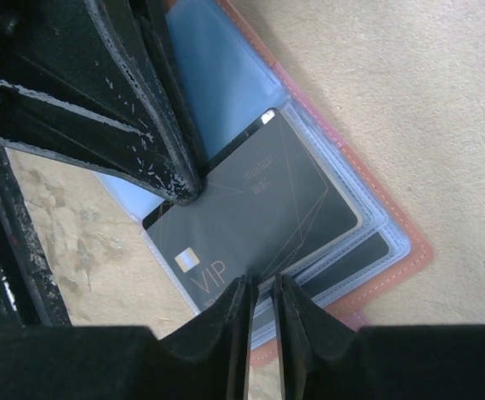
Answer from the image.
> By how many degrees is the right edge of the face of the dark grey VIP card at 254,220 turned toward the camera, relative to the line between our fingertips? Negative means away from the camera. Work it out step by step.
Normal (right, down, forward): (-0.39, 0.14, -0.91)
Line between the fingertips: (1.00, 0.00, -0.07)
Result: 19
